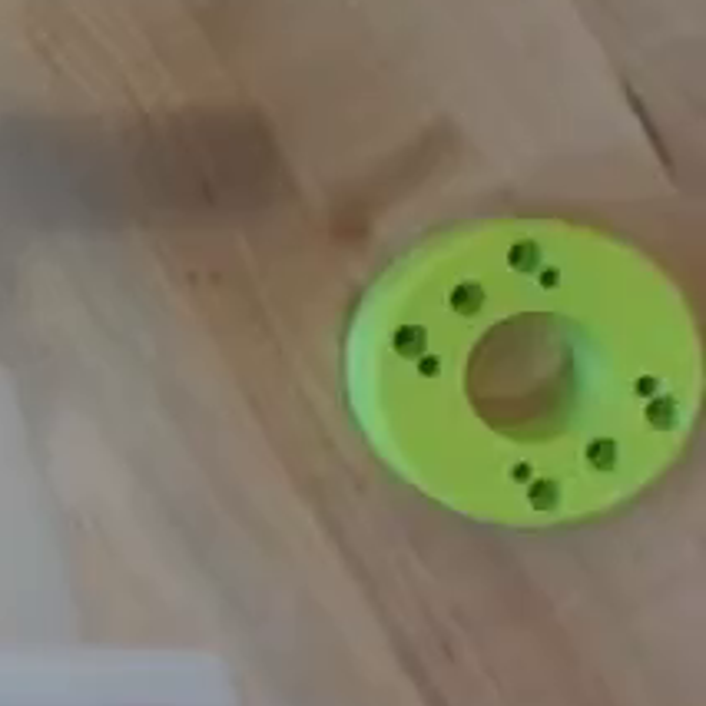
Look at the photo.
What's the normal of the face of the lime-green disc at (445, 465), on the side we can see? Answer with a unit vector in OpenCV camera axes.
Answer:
(0.40, 0.11, -0.91)
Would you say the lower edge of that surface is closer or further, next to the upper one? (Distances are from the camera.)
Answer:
Further
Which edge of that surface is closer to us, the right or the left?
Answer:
The left edge
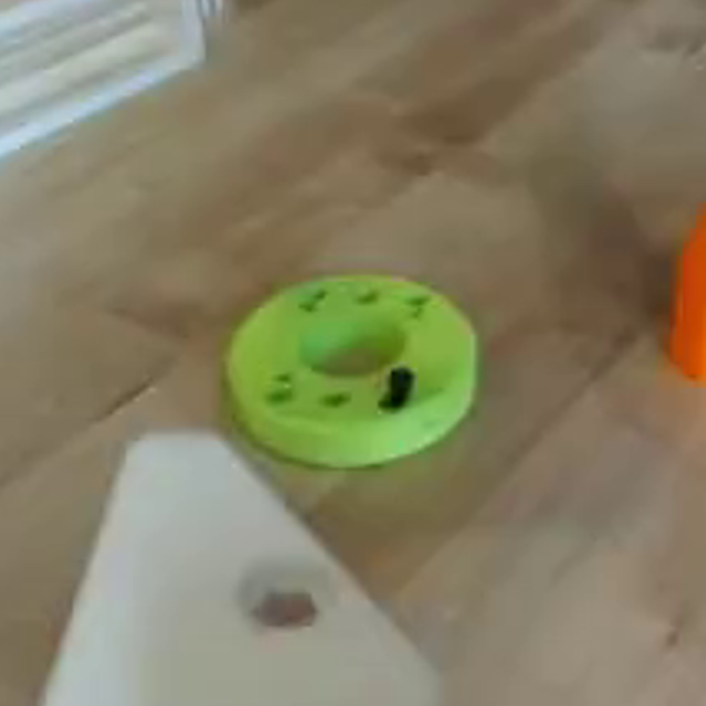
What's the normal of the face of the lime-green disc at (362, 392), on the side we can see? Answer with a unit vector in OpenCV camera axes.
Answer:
(-0.09, -0.77, -0.63)
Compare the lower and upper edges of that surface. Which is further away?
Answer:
The upper edge
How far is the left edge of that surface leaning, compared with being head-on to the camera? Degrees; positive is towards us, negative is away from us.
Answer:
-8
